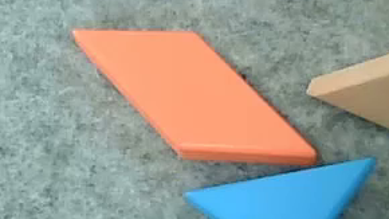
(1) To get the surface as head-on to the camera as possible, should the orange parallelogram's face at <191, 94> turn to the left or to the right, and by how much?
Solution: Turn it 7 deg to the right
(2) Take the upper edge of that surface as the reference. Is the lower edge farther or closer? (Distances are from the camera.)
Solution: Closer
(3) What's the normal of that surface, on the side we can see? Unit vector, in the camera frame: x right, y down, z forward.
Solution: (-0.11, -0.44, -0.89)
